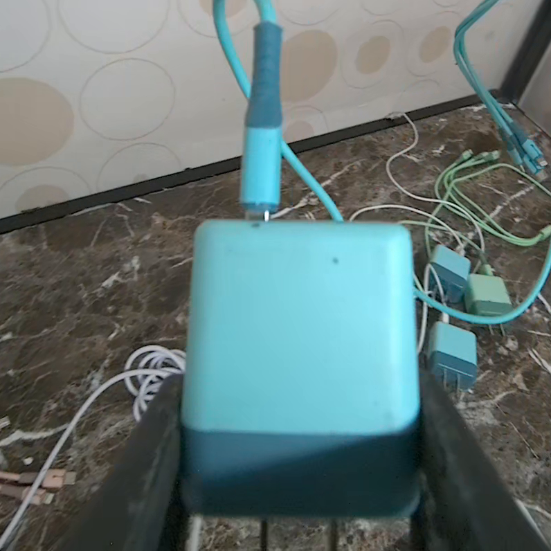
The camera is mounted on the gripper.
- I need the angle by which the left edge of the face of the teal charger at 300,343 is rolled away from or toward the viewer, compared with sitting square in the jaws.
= 0 degrees.
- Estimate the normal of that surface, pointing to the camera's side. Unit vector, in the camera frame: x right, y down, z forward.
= (-0.04, 0.04, -1.00)
